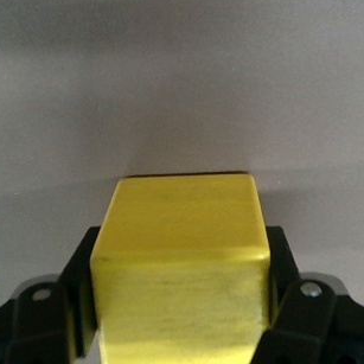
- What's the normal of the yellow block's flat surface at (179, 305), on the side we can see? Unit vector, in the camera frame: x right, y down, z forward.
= (-0.04, 0.44, -0.90)
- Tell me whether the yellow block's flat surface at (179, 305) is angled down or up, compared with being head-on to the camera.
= Down
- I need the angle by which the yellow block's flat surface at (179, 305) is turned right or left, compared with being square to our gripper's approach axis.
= 1° right
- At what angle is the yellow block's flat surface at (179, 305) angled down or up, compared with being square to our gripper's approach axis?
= 7° down
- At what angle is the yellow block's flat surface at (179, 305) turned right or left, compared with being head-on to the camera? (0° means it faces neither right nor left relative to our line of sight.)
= 3° left
